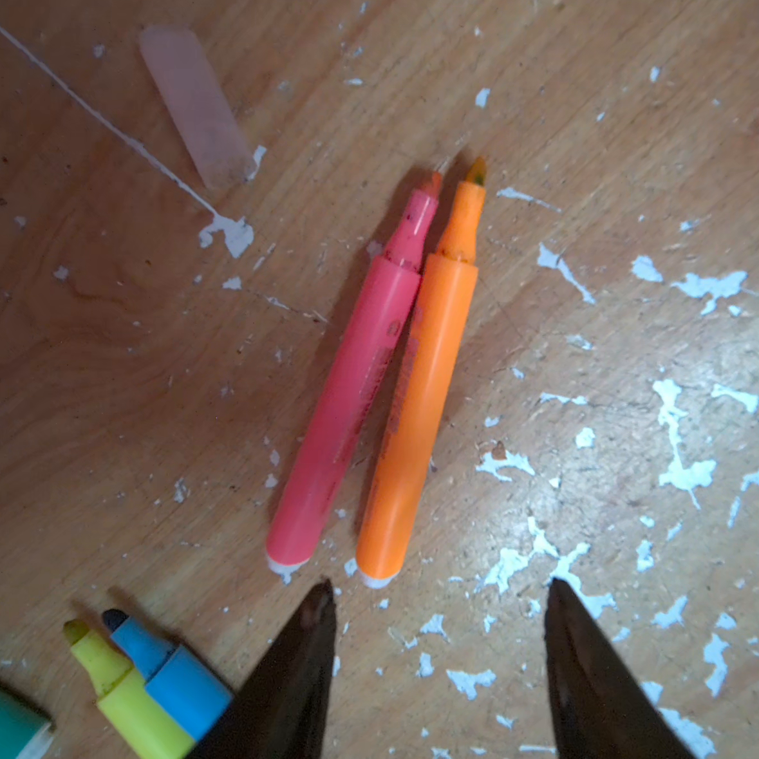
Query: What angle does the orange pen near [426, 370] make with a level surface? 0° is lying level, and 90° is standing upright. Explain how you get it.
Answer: Ends: lower [372, 587]; upper [479, 157]
Axis, upper to lower (right, down, forward): x=-0.23, y=0.94, z=0.25
Up: x=-0.16, y=0.23, z=-0.96
Result: 1 deg
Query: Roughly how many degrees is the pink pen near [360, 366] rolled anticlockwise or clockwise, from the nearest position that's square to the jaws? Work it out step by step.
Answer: Ends: upper [437, 173]; lower [277, 573]
Axis, lower to upper (right, down, forward): x=0.38, y=-0.88, z=-0.29
Fingers: x=0.09, y=-0.49, z=0.87
Result: 25 deg clockwise
